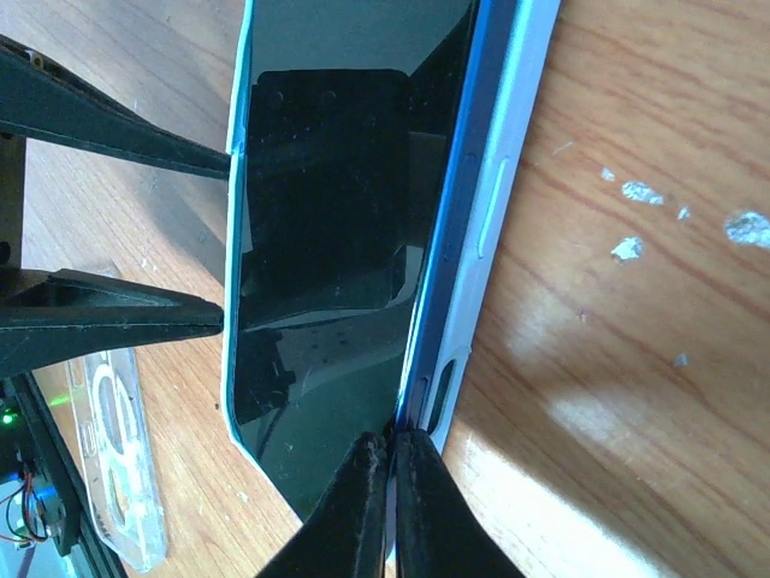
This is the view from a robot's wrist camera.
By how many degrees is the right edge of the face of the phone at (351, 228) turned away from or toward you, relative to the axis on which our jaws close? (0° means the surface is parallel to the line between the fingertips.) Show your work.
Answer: Normal (right, down, forward): x=-0.66, y=0.15, z=-0.74
Line between the fingertips: x=1.00, y=-0.01, z=-0.02
Result: Toward by 40°
